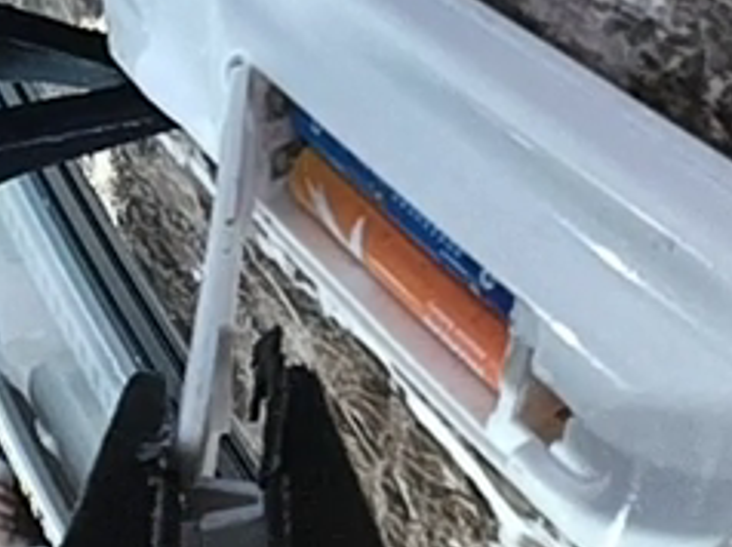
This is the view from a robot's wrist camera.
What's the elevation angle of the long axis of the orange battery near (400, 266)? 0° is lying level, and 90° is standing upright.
1°

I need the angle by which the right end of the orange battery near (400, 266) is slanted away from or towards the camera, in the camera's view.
34° towards

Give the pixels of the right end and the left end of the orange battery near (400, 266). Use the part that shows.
(513, 368) and (288, 163)

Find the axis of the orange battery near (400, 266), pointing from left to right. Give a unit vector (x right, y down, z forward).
(0.59, 0.58, -0.56)

